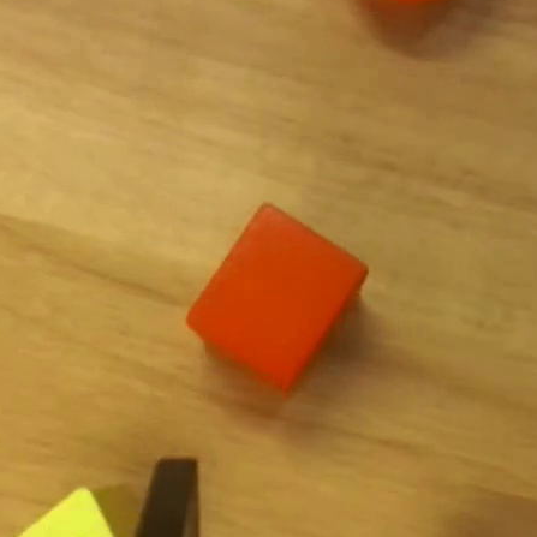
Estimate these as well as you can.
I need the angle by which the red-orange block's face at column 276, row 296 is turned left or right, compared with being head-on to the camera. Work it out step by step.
Normal (right, down, forward): [-0.05, -0.21, -0.98]
Result: left by 3°
